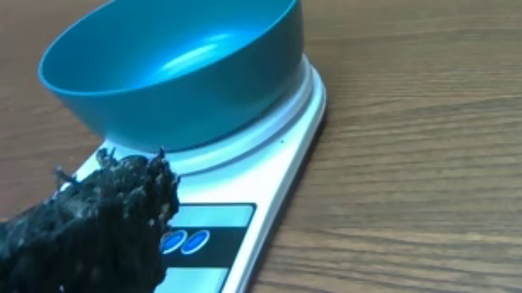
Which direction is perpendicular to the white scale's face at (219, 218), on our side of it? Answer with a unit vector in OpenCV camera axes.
x=-0.34, y=-0.66, z=-0.67
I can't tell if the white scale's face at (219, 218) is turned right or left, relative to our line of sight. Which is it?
left
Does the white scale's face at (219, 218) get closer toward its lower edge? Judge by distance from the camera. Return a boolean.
true
